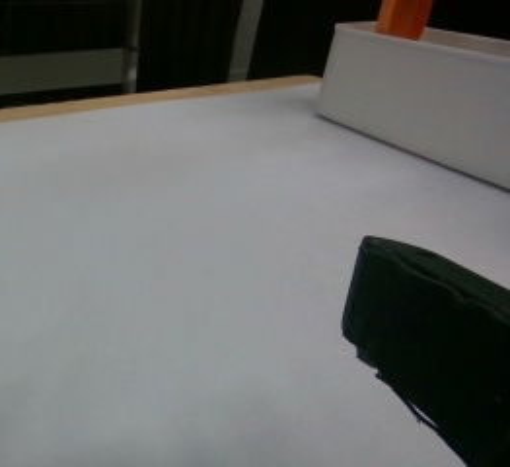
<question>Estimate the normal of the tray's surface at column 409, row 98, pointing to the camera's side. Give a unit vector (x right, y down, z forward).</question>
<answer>(-0.71, 0.28, -0.64)</answer>
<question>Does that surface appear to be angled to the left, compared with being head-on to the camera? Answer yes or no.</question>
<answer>yes</answer>
